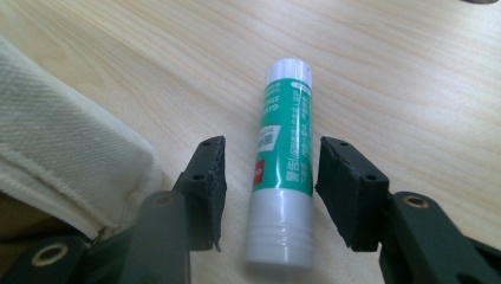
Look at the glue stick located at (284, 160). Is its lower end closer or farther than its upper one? Closer.
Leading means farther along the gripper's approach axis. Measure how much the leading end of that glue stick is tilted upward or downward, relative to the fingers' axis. Up by 43°.
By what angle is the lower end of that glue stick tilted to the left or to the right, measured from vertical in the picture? Left by 5°.
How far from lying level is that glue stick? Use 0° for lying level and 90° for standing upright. 2°.
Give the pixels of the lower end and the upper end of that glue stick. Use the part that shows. (274, 266) and (292, 59)
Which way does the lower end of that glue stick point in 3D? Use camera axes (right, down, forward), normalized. x=-0.14, y=0.87, z=-0.48
